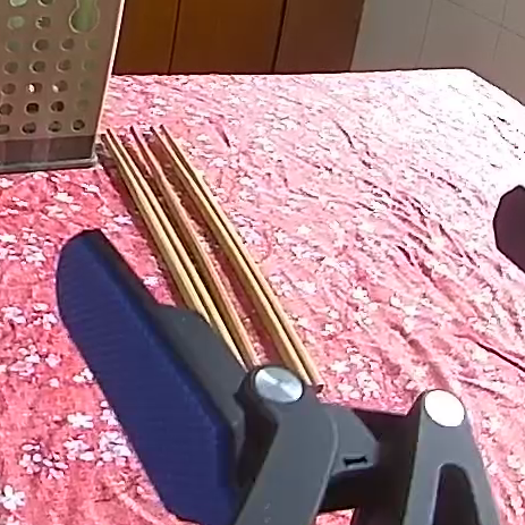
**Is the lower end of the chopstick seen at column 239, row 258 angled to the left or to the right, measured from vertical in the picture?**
to the right

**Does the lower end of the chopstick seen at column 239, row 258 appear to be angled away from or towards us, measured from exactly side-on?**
towards us

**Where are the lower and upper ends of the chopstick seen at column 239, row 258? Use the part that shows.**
column 313, row 390 and column 156, row 130

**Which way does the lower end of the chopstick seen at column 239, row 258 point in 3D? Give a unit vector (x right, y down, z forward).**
(0.43, 0.61, -0.66)

